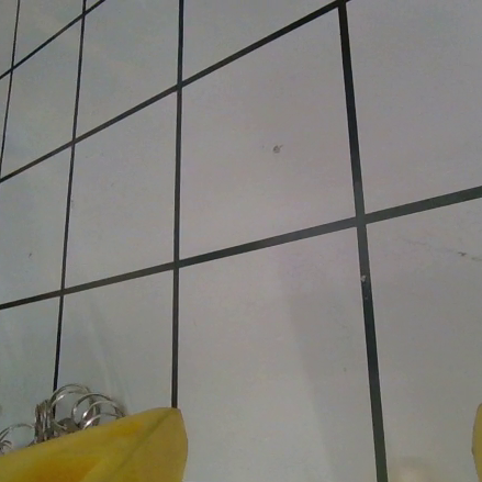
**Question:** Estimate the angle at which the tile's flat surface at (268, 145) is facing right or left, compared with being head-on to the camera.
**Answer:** Left by 40 degrees

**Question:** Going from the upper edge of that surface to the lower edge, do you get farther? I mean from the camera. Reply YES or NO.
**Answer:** NO

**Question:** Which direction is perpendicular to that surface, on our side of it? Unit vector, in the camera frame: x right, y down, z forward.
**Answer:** (-0.65, -0.21, -0.73)

